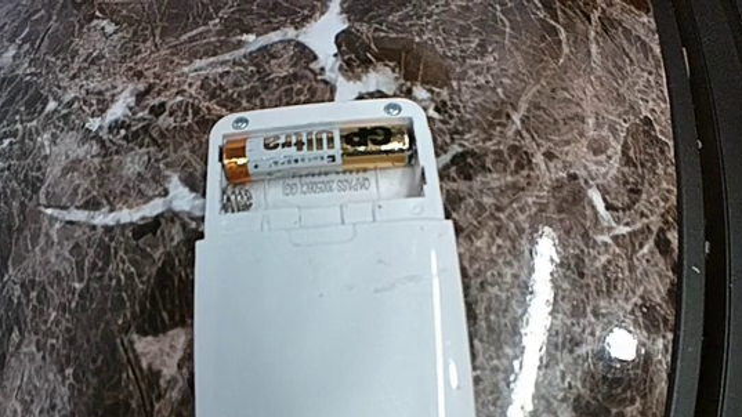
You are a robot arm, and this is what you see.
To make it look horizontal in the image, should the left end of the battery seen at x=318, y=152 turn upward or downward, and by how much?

turn it up by 6 degrees

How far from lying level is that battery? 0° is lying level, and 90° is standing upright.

1 degree

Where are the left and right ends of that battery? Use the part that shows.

x=223, y=164 and x=414, y=144

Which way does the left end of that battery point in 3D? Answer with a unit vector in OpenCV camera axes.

[-0.99, 0.09, -0.06]

